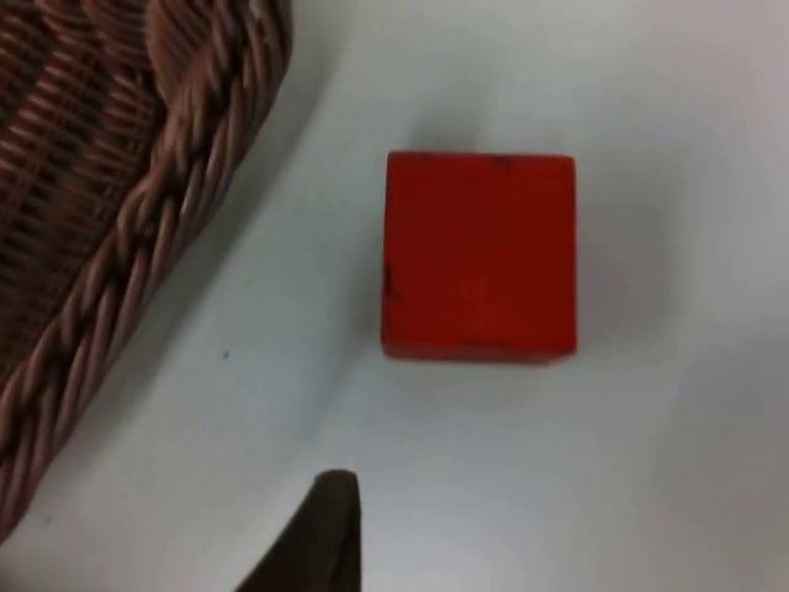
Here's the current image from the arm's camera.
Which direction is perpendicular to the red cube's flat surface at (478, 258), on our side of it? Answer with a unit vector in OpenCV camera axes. x=-0.01, y=-0.23, z=-0.97
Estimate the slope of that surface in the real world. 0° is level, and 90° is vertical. 2°
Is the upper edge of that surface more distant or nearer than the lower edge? more distant
